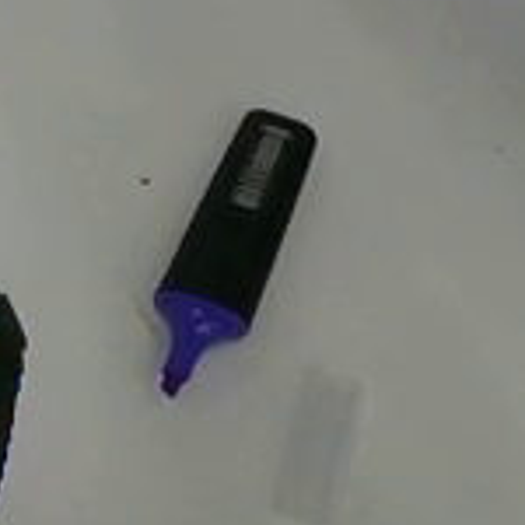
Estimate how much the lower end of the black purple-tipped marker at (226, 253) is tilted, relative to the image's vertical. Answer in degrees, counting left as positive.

24

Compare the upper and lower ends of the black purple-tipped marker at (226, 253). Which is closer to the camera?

The lower end.

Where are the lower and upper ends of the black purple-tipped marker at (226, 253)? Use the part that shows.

(164, 393) and (286, 116)

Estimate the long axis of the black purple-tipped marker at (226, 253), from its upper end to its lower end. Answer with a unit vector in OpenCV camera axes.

x=-0.32, y=0.79, z=-0.52

